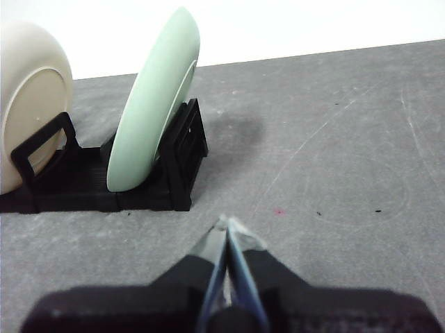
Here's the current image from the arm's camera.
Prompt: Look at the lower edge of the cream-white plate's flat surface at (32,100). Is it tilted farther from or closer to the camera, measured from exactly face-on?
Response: farther

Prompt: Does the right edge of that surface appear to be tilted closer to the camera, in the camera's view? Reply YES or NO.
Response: NO

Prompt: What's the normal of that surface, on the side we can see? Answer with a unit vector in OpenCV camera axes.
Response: [0.95, 0.31, 0.06]

